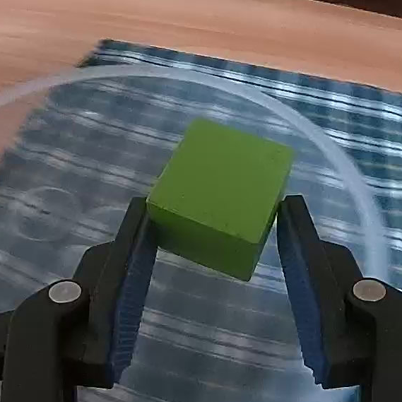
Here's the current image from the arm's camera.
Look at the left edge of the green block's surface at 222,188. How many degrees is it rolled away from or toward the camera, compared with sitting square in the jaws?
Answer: toward the camera by 2°
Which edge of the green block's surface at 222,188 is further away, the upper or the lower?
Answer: the upper edge
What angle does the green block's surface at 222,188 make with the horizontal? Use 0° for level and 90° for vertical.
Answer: 17°
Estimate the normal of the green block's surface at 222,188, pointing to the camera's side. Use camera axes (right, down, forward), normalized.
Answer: (0.00, -0.42, -0.91)
